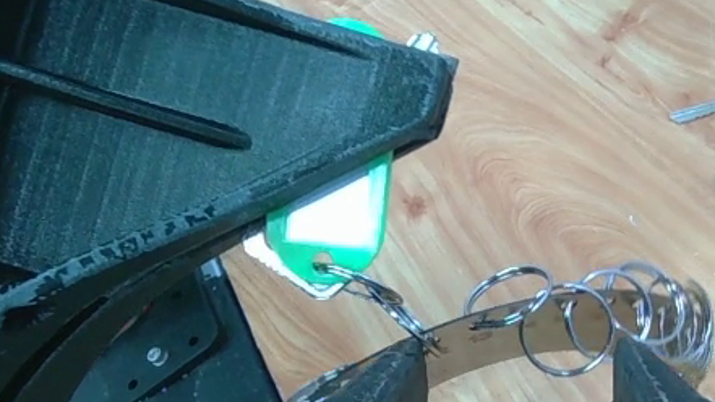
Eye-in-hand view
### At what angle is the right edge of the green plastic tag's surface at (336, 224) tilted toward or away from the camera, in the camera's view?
13° toward the camera

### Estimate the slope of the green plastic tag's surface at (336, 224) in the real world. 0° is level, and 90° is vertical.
38°

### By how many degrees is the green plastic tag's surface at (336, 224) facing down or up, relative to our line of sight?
2° up

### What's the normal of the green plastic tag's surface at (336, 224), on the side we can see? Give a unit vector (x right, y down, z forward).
(-0.20, -0.07, -0.98)

